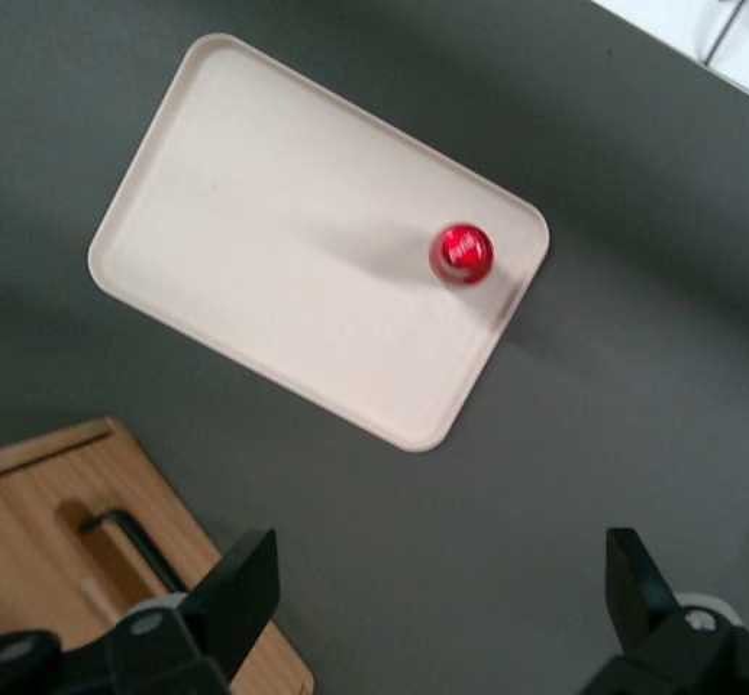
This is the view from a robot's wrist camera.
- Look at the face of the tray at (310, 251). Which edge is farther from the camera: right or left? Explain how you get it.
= Normal (right, down, forward): (-0.12, 0.08, -0.99)
Result: left
